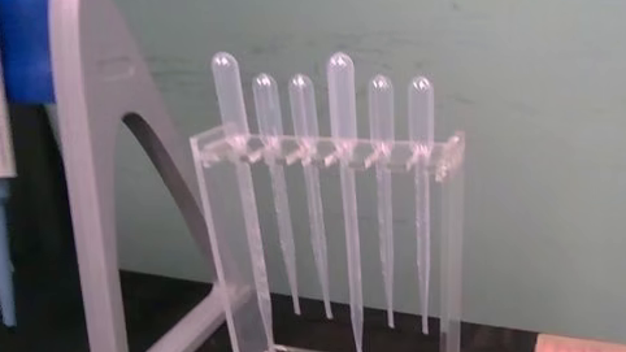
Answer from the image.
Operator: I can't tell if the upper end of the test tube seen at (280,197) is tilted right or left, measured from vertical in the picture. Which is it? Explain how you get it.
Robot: Ends: upper (263,74); lower (298,313)
Result: Left.
